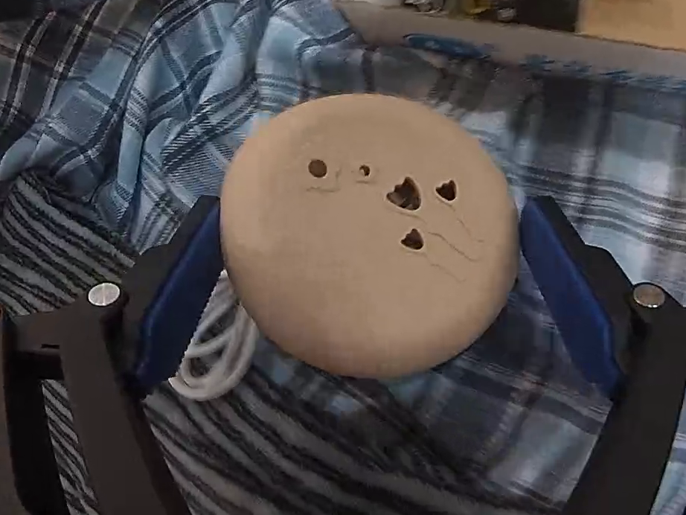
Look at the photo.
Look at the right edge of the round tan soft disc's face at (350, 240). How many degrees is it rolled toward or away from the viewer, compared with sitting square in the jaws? 2 degrees away
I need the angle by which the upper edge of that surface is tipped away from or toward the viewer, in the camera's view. 10 degrees away
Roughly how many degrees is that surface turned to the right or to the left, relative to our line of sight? 1 degree left
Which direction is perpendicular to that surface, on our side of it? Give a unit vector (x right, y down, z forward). (-0.04, -0.14, -0.99)
